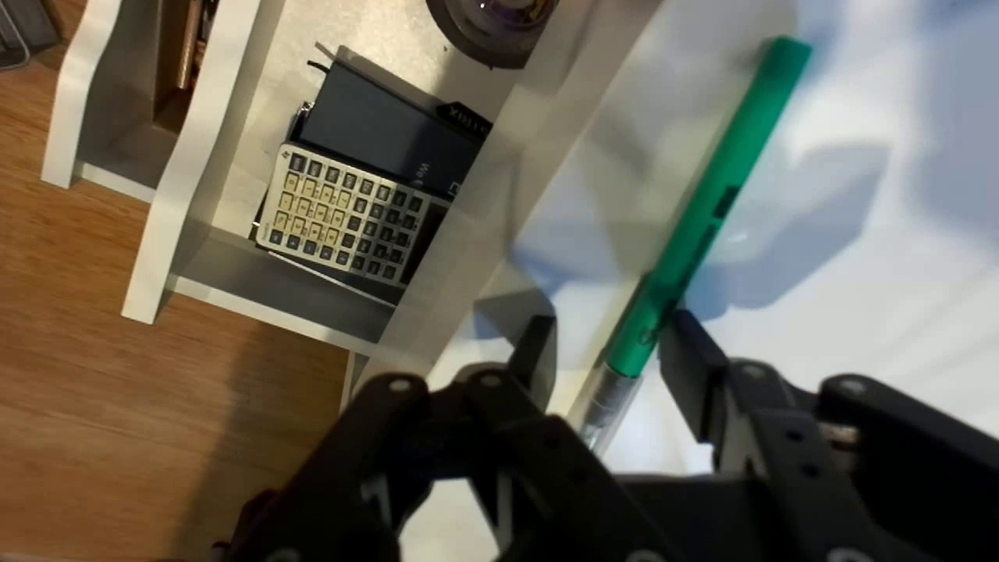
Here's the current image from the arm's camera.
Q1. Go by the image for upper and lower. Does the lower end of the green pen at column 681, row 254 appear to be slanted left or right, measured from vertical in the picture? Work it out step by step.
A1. Ends: lower column 582, row 440; upper column 796, row 40
Result: left

